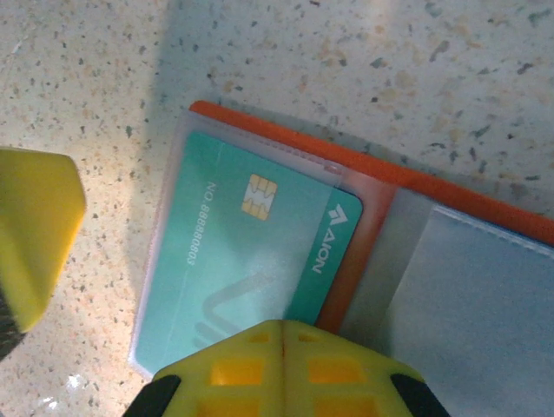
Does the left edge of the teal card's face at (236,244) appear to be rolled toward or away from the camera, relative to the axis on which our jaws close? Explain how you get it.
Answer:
Normal (right, down, forward): (-0.49, 0.11, -0.87)
Line between the fingertips: (1.00, -0.01, -0.02)
Result: away from the camera
